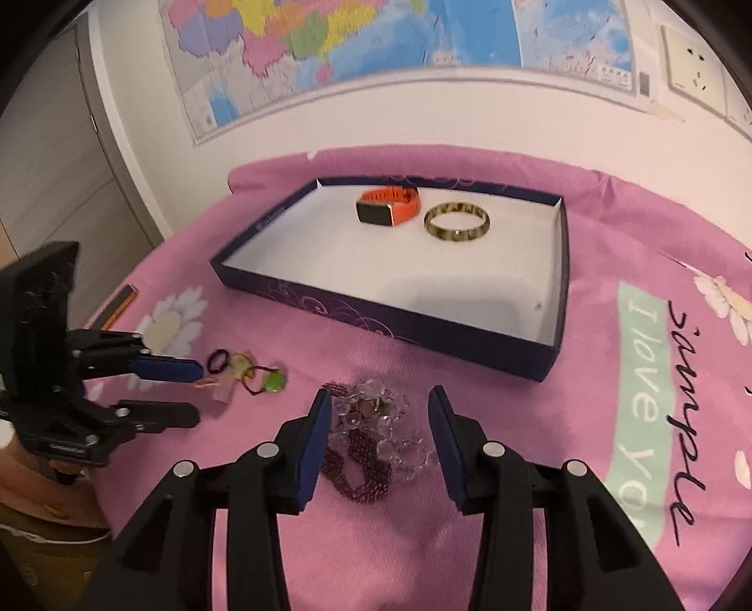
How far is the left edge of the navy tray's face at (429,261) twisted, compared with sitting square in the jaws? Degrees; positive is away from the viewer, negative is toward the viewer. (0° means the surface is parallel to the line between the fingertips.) 12
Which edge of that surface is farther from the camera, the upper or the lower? The upper edge
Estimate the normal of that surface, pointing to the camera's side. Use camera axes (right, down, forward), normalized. (-0.20, -0.68, -0.71)
